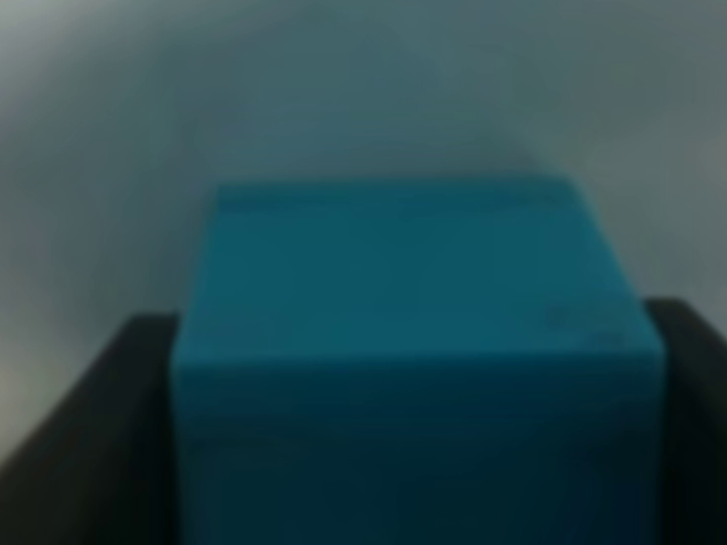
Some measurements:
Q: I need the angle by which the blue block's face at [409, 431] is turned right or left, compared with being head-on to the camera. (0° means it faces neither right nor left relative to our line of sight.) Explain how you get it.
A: Normal (right, down, forward): [0.05, 0.36, -0.93]
Result: right by 5 degrees
